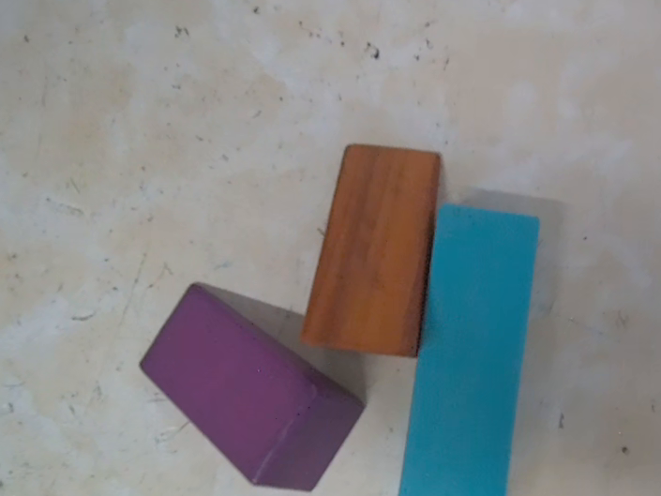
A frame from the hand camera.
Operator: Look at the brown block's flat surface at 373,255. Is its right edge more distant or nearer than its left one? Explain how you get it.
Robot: Normal (right, down, forward): x=-0.23, y=-0.40, z=-0.89
Result: Nearer
